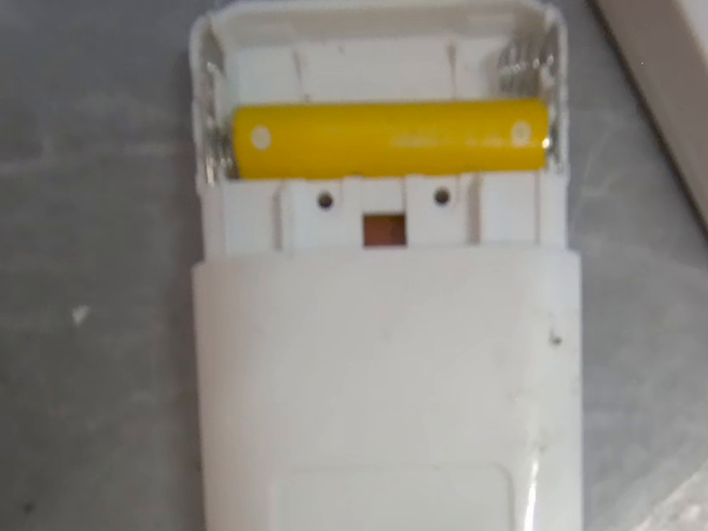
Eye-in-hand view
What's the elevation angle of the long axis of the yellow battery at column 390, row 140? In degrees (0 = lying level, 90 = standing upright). 3°
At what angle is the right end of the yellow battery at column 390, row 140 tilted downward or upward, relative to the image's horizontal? 2° up
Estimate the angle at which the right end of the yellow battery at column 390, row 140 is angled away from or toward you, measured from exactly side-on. 1° toward
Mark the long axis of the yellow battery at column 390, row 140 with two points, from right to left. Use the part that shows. column 548, row 135 and column 231, row 144
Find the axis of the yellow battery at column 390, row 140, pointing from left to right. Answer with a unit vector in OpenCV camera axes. (1.00, -0.04, -0.08)
